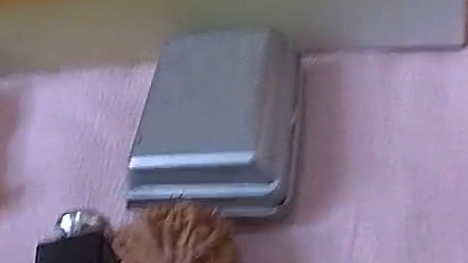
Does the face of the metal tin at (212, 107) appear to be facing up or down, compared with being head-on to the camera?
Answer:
Up.
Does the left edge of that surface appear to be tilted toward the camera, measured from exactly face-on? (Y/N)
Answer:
N
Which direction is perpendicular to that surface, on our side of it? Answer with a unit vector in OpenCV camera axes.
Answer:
(-0.21, -0.64, -0.74)
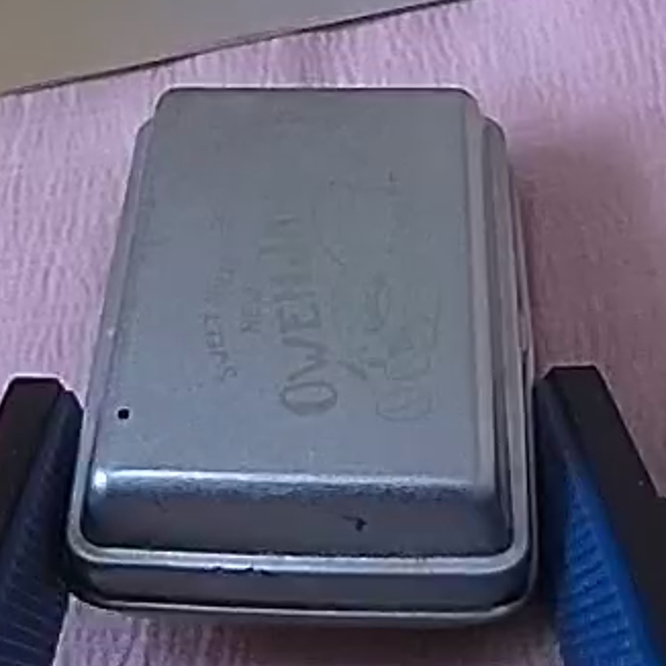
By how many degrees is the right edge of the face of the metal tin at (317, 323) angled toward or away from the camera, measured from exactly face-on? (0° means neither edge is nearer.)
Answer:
Toward by 6°.
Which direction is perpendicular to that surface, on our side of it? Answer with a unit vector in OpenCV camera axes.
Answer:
(-0.08, -0.53, -0.84)
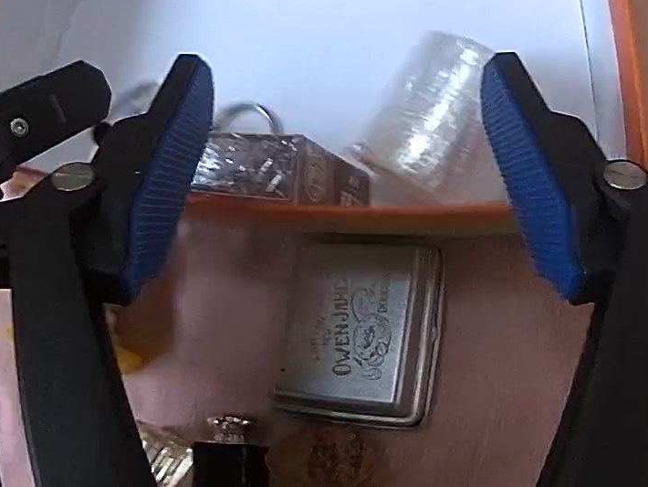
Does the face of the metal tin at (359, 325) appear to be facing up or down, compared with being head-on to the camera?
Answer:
Up.
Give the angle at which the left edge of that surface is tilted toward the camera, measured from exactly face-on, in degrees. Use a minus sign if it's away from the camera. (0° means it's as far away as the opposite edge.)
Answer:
-16
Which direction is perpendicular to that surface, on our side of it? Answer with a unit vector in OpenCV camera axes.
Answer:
(-0.31, -0.33, -0.89)
